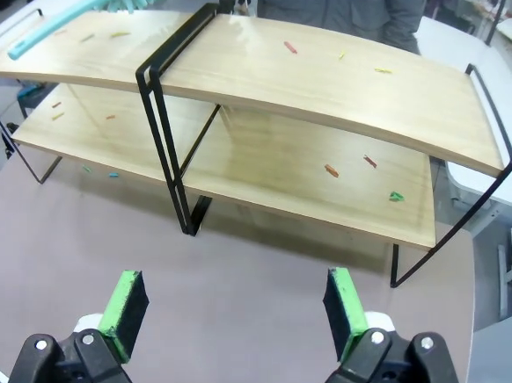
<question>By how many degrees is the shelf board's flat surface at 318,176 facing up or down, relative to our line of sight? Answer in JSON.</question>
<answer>{"direction": "up", "degrees": 39}</answer>
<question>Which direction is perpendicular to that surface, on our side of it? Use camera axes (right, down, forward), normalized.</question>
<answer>x=0.04, y=-0.58, z=-0.81</answer>
